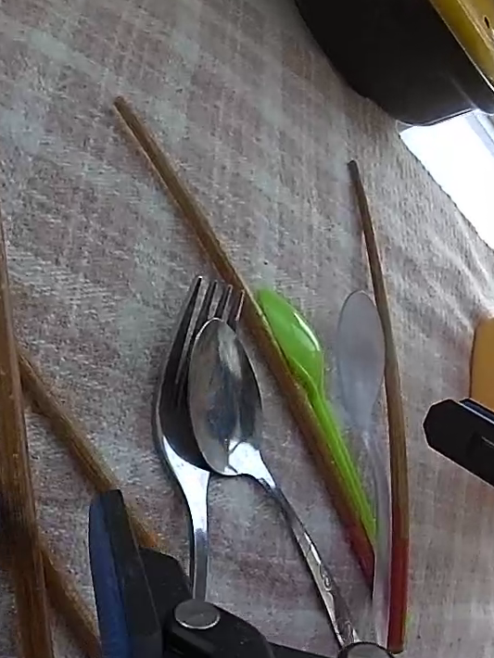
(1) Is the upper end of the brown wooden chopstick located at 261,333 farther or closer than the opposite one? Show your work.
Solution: Ends: upper 117,98; lower 374,583
Axis, lower to upper (right, down, forward): x=-0.47, y=-0.84, z=-0.27
Result: closer
